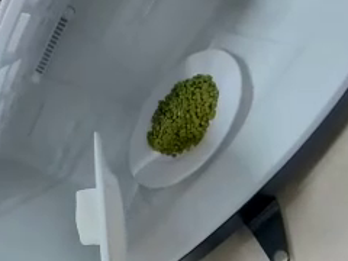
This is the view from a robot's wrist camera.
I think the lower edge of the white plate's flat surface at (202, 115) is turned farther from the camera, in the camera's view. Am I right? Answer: Nope
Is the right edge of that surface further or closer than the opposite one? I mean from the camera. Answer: Closer
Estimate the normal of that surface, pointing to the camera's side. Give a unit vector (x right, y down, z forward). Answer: x=-0.69, y=-0.43, z=-0.58
